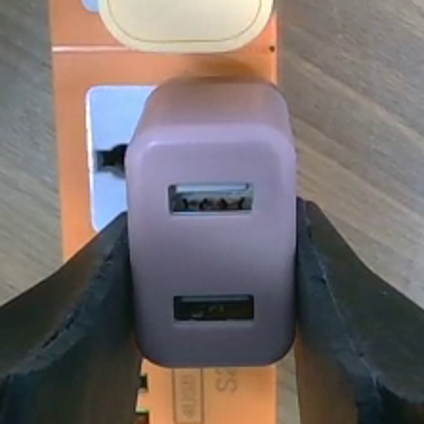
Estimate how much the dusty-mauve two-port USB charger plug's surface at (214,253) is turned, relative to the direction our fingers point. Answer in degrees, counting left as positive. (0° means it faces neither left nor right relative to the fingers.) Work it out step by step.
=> Normal (right, down, forward): (0.00, 0.32, -0.95)
Fingers: (0.02, -0.83, 0.55)
Result: -3
